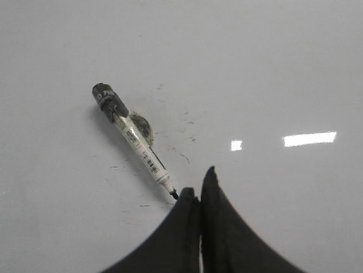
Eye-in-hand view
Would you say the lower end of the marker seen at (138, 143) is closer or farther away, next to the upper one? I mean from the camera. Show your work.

Ends: lower (176, 199); upper (98, 83)
Axis, upper to lower (right, down, forward): x=0.56, y=0.82, z=-0.11
Result: closer

